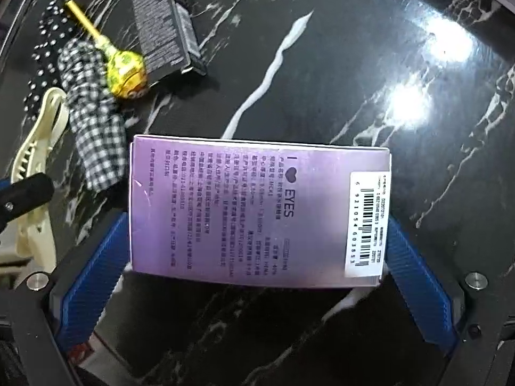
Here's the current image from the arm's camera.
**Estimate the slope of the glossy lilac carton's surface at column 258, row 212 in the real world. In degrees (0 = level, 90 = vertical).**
17 degrees.

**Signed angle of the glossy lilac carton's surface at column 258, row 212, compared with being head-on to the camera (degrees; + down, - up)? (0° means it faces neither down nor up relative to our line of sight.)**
11

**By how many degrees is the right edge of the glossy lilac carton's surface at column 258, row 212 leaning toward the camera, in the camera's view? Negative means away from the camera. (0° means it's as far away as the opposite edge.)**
2

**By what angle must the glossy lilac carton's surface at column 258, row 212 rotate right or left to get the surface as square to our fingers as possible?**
Turn it 3 degrees right.

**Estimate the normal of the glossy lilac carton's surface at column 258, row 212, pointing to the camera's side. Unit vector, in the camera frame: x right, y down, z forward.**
[-0.04, 0.13, -0.99]

